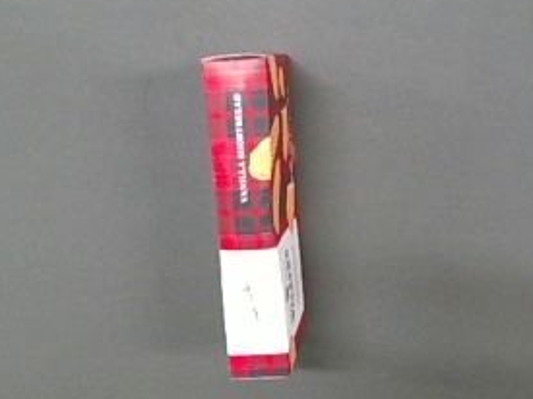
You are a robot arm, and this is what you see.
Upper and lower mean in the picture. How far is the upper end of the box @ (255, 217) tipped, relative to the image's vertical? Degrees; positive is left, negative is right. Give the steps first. Ends: upper (239, 55); lower (271, 377)
Result: 6
